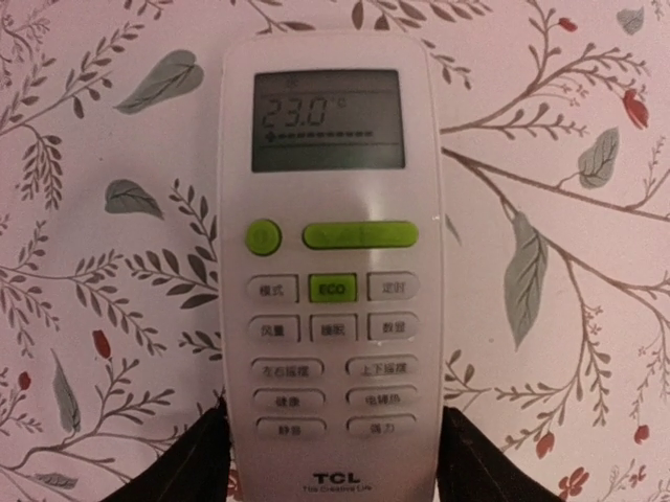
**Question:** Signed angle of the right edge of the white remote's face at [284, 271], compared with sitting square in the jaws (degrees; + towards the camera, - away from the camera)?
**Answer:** -1

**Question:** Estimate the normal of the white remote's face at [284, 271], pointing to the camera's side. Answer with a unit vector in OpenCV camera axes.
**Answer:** [0.02, -0.01, -1.00]

